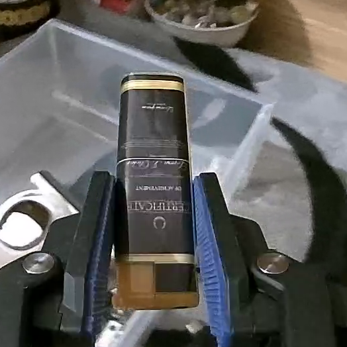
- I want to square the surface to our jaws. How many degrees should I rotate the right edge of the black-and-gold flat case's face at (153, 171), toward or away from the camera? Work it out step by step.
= Normal (right, down, forward): (0.03, -0.39, -0.92)
Line between the fingertips: (1.00, 0.00, 0.06)
Result: Turn it away from the camera by 1°.
